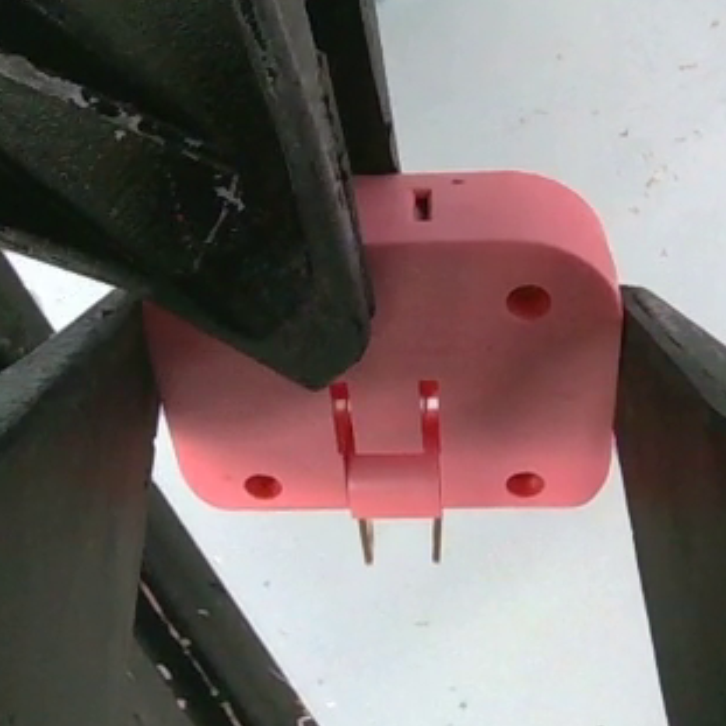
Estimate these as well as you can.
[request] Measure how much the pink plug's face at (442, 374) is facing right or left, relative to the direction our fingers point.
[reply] 0°
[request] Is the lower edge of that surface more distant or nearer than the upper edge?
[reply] more distant
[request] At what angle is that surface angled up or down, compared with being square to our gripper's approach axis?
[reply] 19° up
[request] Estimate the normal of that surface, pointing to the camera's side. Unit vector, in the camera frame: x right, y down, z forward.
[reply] x=-0.03, y=0.65, z=-0.76
